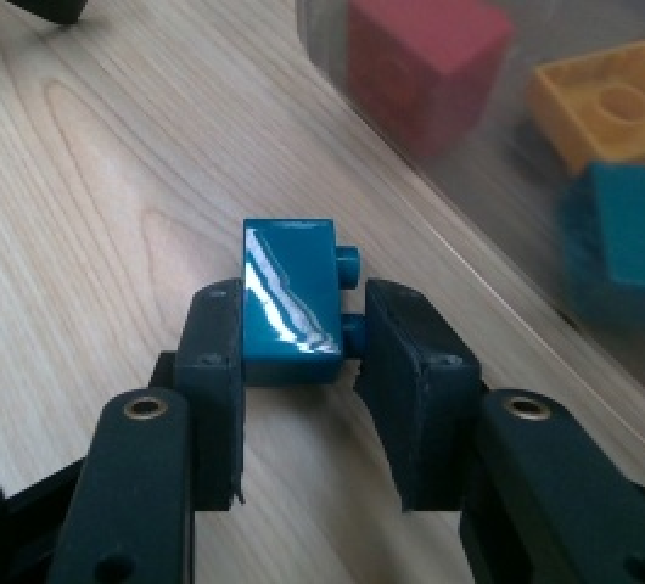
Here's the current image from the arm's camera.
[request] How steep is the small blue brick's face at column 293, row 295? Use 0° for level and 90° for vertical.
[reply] 2°
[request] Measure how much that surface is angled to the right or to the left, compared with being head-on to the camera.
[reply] to the right by 4°
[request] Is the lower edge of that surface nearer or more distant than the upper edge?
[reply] nearer
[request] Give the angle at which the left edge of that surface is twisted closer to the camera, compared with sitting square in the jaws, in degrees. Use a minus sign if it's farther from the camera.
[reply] 0
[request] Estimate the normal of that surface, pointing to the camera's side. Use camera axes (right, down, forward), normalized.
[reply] [0.11, -0.47, -0.87]
